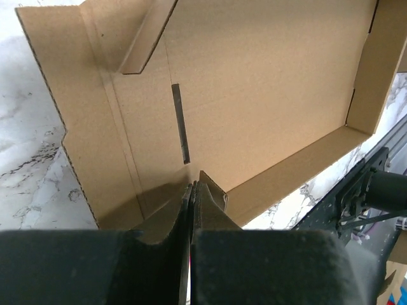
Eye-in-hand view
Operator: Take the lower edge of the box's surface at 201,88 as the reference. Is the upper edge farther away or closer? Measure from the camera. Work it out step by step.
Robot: Normal (right, down, forward): x=0.59, y=0.33, z=-0.74
Result: closer
